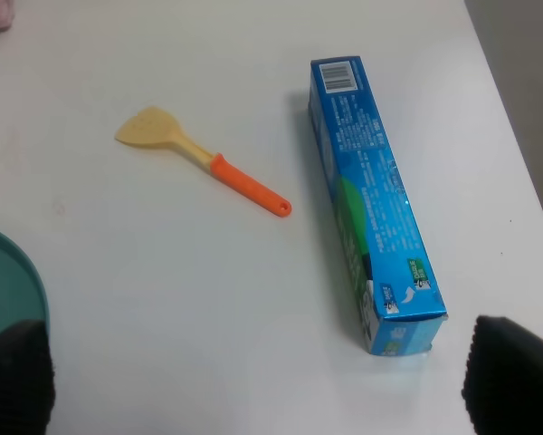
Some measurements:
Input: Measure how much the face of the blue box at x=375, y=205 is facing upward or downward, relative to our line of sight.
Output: 36 deg up.
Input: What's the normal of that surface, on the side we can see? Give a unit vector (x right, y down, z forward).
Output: [-0.01, -0.56, -0.83]
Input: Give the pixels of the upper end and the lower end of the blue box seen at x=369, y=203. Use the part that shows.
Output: x=331, y=55 and x=409, y=354
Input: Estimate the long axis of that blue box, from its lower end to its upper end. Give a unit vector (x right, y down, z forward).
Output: [-0.12, -0.83, 0.54]
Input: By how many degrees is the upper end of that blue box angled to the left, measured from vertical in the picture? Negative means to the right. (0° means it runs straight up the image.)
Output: 15
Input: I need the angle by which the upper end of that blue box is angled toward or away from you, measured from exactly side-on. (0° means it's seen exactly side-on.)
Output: 35 deg away.
